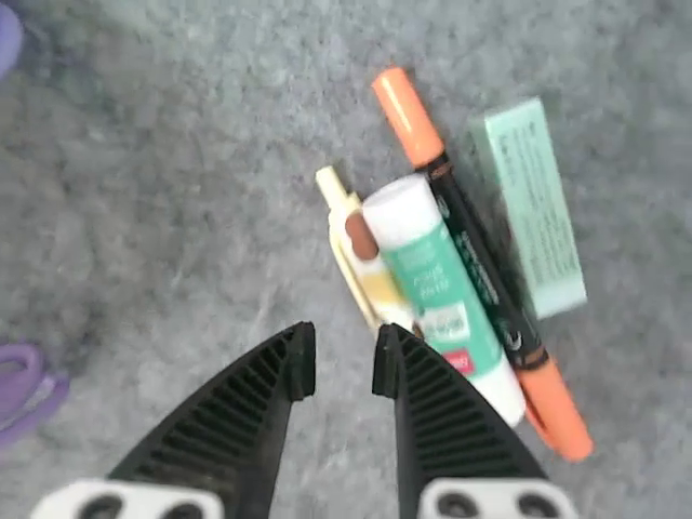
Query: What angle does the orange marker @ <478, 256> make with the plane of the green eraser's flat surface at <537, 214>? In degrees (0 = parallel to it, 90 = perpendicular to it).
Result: 5 deg.
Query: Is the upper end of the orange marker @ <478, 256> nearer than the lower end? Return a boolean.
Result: True
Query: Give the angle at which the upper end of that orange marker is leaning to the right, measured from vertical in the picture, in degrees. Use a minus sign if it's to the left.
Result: -26
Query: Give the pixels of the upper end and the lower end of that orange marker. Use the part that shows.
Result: <386, 70> and <579, 460>
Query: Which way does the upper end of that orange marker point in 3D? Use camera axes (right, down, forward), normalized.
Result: (-0.47, -0.87, -0.14)
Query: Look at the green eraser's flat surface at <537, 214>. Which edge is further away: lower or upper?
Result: The lower edge.
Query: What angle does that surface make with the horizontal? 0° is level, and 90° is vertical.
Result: 4 deg.
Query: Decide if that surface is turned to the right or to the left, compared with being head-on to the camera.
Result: To the right.
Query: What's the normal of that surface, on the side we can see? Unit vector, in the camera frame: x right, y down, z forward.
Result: (0.07, 0.22, -0.97)
